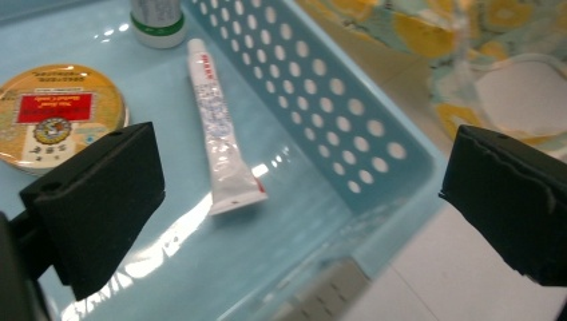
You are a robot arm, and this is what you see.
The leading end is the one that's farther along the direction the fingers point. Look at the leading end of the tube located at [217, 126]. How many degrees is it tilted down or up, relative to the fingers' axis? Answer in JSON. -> {"direction": "up", "degrees": 52}
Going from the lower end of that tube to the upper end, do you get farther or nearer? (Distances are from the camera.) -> Farther
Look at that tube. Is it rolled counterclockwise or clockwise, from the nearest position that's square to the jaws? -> Counterclockwise
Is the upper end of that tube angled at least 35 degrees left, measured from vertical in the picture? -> No
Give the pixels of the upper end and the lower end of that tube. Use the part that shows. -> [194, 39] and [238, 207]
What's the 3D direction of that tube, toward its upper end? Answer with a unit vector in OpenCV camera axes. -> (-0.30, -0.90, 0.33)
